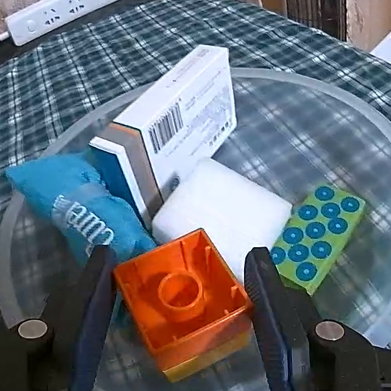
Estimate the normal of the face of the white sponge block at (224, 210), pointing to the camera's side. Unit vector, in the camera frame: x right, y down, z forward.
x=-0.03, y=-0.46, z=-0.89
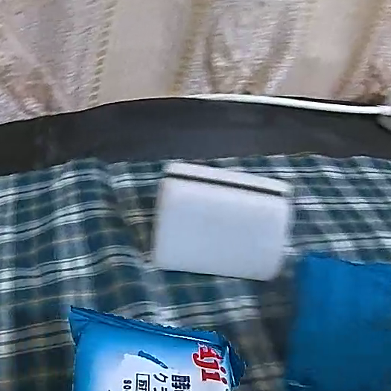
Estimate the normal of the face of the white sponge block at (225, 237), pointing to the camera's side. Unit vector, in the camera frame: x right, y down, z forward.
x=-0.01, y=0.42, z=-0.91
